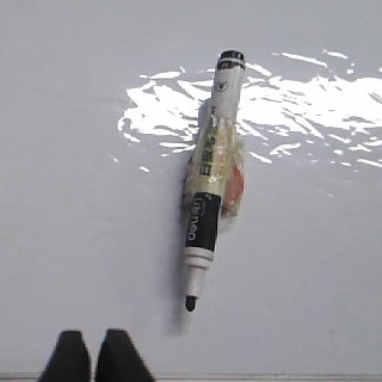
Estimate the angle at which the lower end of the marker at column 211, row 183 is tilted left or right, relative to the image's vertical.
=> 10° left
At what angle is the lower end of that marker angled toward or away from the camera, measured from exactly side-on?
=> 20° toward the camera
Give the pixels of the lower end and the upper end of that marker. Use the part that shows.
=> column 190, row 311 and column 234, row 50
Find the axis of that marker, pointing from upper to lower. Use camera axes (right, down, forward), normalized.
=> [-0.16, 0.94, -0.31]
